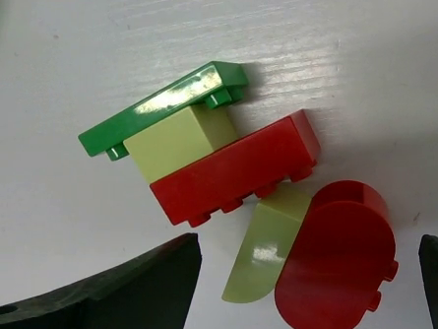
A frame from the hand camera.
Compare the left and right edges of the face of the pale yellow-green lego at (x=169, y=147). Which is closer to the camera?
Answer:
The right edge.
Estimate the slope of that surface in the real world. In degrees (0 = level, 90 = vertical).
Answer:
1°.
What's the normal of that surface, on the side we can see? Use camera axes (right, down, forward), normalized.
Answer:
[-0.33, 0.21, -0.92]
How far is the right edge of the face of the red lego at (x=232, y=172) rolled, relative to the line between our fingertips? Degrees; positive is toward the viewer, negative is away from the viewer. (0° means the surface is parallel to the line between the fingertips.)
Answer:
5
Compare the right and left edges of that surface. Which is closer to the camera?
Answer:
The right edge.
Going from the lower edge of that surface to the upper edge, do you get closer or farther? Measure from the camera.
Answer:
Closer.
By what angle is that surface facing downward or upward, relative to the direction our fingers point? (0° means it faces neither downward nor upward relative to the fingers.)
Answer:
33° upward.
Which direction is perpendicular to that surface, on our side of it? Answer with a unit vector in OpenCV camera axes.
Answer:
[-0.34, 0.21, -0.92]
